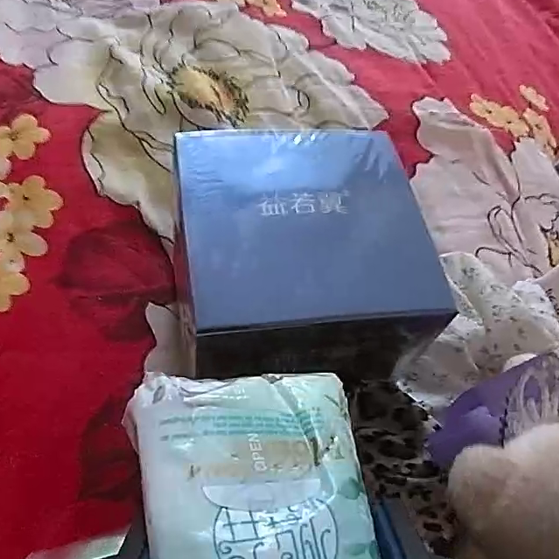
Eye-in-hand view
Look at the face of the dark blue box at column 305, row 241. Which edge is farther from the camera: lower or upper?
The upper edge.
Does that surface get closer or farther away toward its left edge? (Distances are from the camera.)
Closer.
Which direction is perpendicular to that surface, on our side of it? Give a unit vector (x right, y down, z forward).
[0.14, -0.52, -0.84]
